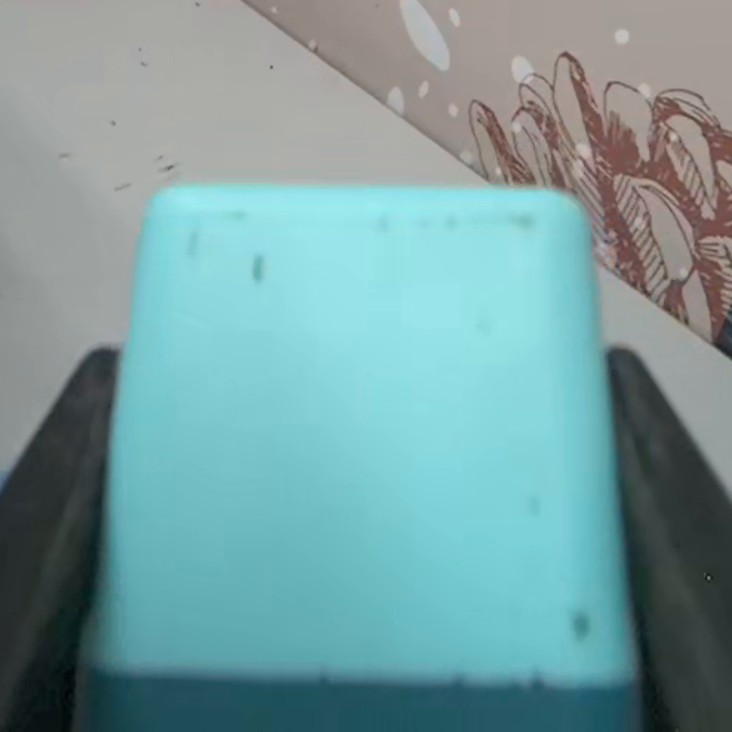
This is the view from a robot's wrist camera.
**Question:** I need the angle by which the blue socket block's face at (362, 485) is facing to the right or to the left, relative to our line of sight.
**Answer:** 2° left

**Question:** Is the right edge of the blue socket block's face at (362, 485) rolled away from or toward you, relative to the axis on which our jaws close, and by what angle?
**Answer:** 3° toward

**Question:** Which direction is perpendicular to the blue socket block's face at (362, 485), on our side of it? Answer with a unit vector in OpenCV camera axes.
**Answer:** (-0.03, -0.09, -0.99)

